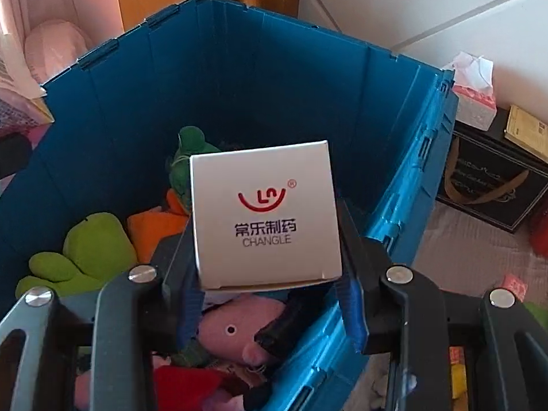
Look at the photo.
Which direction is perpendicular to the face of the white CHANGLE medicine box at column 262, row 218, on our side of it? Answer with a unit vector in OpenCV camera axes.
x=-0.04, y=-0.09, z=-0.99
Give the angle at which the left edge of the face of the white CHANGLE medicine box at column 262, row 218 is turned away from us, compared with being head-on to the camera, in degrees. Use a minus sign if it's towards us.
4
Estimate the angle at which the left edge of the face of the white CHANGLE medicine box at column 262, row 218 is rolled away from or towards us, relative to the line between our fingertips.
4° away.
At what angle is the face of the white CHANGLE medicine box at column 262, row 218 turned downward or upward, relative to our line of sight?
3° up.
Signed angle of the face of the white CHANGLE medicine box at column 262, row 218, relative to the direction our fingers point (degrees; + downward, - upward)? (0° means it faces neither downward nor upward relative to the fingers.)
-34
